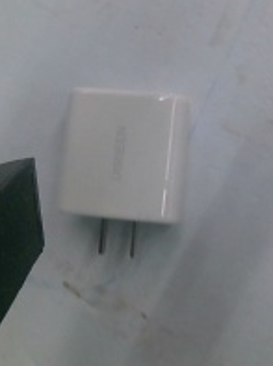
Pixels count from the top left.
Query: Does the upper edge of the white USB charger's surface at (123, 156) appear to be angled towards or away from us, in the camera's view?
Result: Away
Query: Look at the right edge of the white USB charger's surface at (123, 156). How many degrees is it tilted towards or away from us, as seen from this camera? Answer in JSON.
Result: {"direction": "towards", "degrees": 11}
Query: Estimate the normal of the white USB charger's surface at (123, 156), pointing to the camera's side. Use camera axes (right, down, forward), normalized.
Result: [-0.15, -0.09, -0.98]
